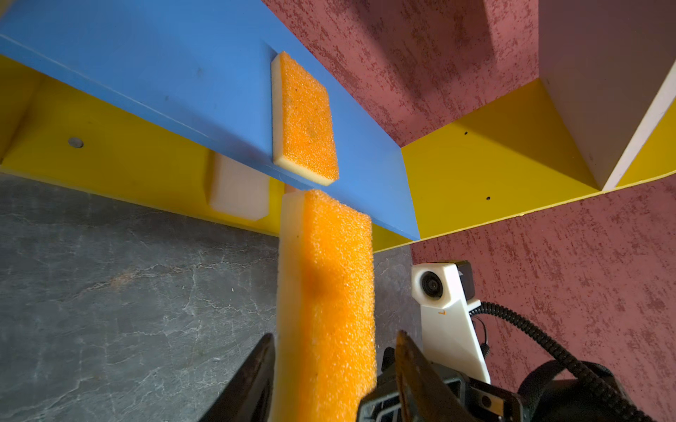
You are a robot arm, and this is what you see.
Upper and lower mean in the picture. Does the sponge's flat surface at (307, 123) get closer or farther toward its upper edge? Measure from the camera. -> Farther.
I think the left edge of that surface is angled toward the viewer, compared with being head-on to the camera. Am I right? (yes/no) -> Yes.
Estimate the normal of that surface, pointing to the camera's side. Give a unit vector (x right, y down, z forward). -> [0.77, -0.30, -0.57]
